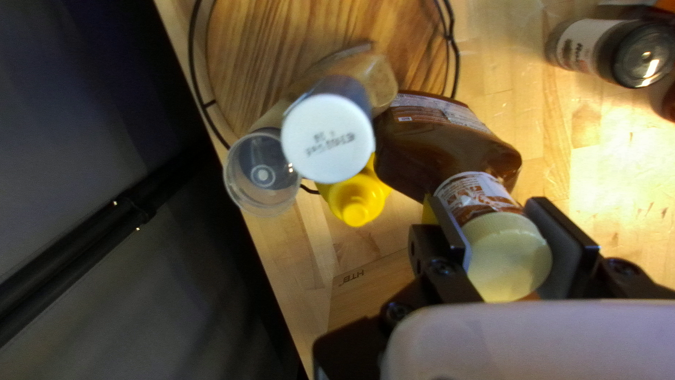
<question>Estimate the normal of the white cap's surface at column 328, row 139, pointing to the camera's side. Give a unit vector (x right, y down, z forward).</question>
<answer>(-0.05, 0.42, -0.91)</answer>
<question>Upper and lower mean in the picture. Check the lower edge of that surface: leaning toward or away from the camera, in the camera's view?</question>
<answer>Away from the camera</answer>
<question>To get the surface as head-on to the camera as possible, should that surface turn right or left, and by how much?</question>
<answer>Turn it 4° right</answer>
